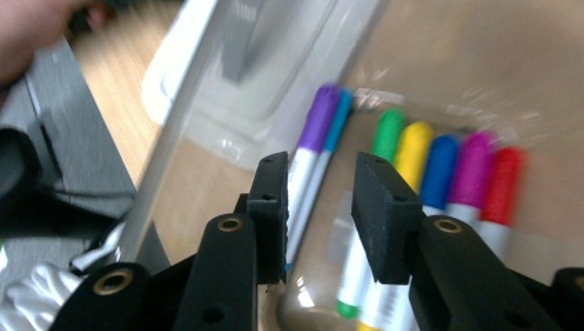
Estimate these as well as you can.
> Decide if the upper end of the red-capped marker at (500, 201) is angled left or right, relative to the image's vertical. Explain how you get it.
Ends: upper (512, 147); lower (488, 255)
Result: right
